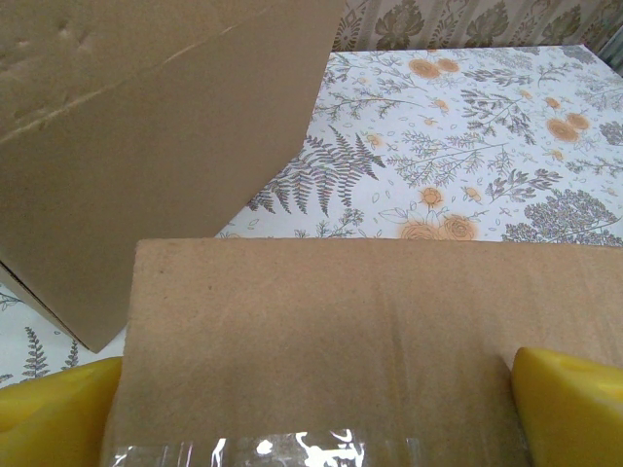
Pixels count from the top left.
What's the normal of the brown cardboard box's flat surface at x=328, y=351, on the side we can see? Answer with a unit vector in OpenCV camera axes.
(0.16, -0.53, -0.83)

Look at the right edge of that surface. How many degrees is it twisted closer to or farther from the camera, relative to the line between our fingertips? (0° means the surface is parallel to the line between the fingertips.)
Farther by 11 degrees

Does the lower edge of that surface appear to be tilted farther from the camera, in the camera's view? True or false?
False

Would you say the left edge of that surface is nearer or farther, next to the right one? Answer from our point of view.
Nearer

